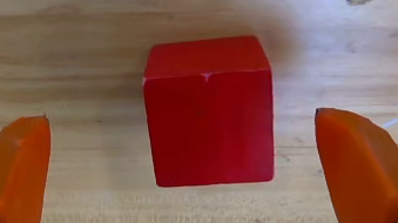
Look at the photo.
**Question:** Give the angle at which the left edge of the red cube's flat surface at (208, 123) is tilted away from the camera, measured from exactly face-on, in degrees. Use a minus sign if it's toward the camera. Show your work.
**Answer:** Normal (right, down, forward): [0.02, 0.38, -0.93]
Result: -2

